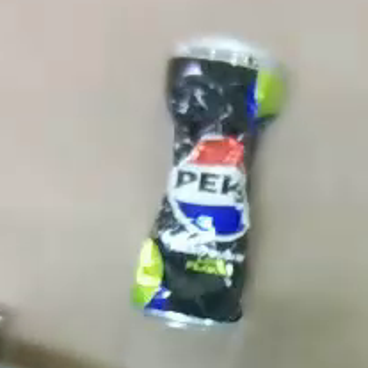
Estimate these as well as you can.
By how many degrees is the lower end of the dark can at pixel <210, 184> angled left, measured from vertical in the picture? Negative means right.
9
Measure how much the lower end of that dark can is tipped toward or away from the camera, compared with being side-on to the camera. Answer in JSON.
{"direction": "toward", "degrees": 1}
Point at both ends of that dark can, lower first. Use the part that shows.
<188, 330> and <232, 38>
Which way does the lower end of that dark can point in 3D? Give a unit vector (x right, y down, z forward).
(-0.14, 0.99, -0.01)
